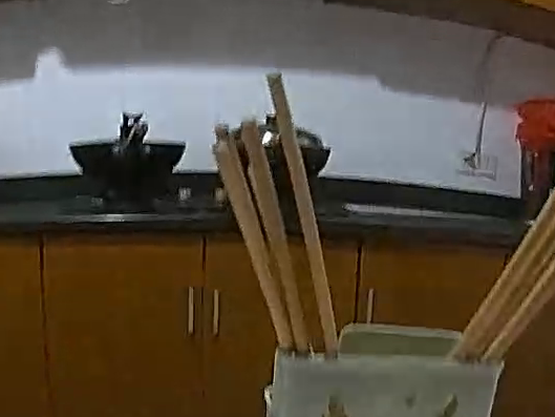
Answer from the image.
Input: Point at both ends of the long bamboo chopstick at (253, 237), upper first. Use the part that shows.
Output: (215, 127) and (287, 349)
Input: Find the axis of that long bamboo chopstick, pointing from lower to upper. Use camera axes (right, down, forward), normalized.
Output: (-0.25, -0.88, -0.41)
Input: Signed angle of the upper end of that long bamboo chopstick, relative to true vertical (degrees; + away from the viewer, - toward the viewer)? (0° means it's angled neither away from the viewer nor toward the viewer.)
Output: -23
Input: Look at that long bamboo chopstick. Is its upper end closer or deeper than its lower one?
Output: Closer
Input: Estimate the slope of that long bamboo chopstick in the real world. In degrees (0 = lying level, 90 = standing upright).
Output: 61°
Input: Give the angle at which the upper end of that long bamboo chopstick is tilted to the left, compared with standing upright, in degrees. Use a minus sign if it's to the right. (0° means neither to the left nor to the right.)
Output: 19
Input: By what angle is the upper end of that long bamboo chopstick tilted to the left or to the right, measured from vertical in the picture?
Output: To the left by 18°
